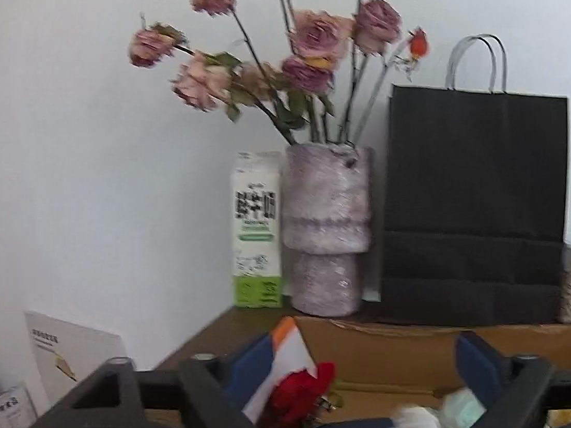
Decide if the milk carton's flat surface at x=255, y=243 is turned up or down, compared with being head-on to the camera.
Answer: down
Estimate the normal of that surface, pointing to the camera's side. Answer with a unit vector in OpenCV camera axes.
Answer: [-0.06, 0.07, -1.00]
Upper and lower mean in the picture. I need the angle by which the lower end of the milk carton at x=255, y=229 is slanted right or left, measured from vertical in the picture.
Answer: 2 degrees right
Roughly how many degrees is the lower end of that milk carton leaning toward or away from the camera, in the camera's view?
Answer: 6 degrees away
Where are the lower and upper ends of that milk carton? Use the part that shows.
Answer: x=259, y=307 and x=254, y=151
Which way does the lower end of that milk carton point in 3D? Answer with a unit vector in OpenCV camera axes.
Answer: [0.02, 1.00, 0.06]
